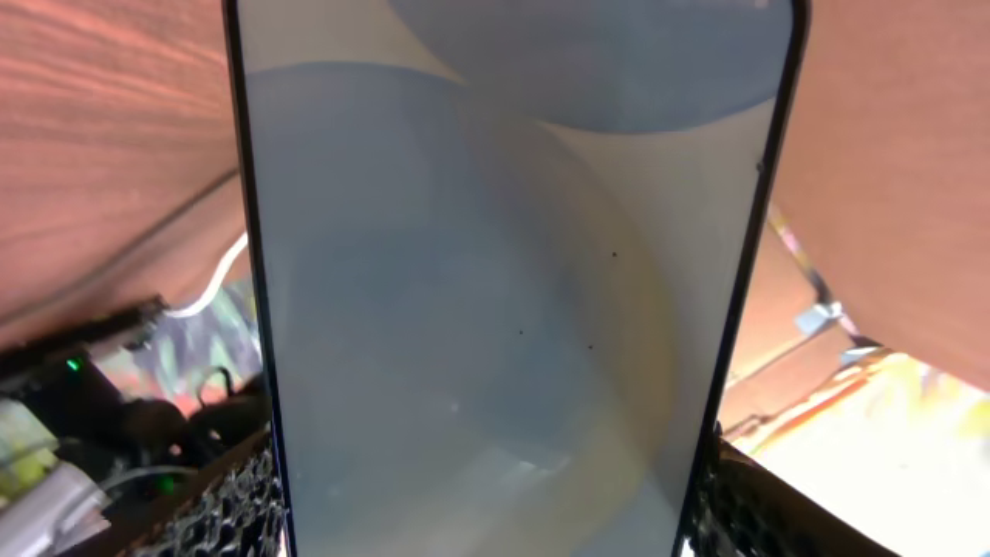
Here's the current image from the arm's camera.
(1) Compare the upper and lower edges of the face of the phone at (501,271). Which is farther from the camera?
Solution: lower
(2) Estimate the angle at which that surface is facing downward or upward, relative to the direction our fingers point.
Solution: 10 degrees up
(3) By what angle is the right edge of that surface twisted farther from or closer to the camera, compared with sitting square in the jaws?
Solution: 3 degrees farther
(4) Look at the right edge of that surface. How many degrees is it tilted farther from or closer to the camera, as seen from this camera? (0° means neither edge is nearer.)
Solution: 3 degrees farther
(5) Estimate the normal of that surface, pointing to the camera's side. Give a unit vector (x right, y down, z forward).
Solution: [0.04, 0.27, -0.96]
